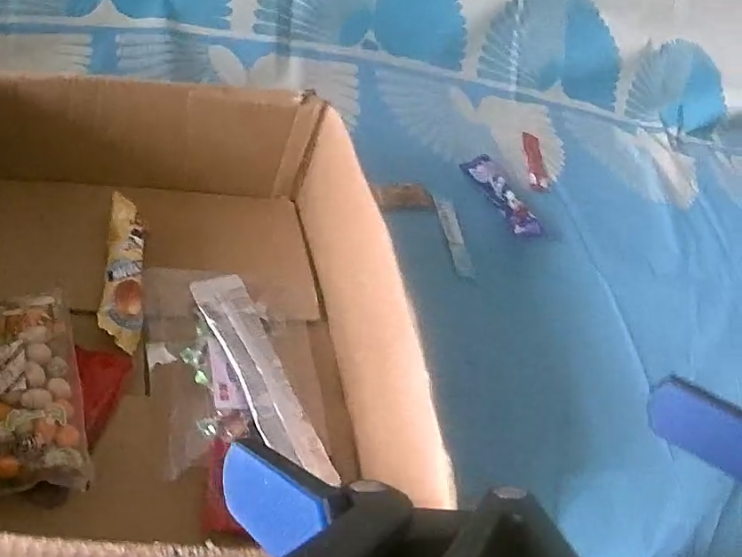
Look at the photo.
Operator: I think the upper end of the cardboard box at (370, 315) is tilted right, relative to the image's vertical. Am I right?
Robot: No
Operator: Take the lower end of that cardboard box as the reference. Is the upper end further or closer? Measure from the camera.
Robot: Further
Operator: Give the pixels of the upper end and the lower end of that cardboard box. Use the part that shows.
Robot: (306, 117) and (412, 518)
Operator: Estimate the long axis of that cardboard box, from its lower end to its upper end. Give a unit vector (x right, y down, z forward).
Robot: [-0.24, -0.76, 0.60]
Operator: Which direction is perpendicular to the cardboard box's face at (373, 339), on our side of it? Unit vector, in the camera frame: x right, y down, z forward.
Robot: [-0.90, -0.05, -0.42]
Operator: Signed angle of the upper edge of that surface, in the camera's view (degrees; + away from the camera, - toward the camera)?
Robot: 5
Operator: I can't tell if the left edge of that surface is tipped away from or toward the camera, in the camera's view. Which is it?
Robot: Away from the camera
